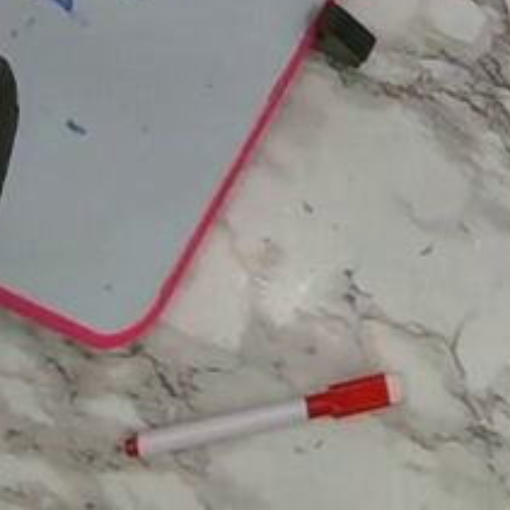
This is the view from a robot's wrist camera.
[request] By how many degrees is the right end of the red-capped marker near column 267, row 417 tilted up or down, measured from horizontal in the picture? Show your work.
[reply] Ends: right column 402, row 386; left column 126, row 449
Result: Up by 13 degrees
